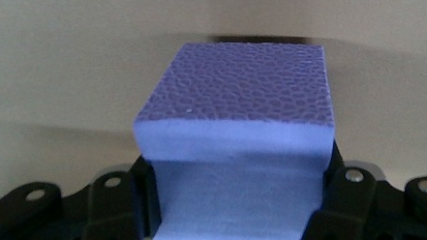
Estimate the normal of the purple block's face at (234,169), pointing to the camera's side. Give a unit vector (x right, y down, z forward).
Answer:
x=-0.15, y=0.57, z=-0.81
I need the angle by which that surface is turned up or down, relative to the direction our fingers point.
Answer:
10° down
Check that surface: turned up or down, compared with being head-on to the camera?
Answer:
down
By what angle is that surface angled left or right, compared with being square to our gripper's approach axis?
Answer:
2° left
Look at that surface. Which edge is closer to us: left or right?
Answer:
right
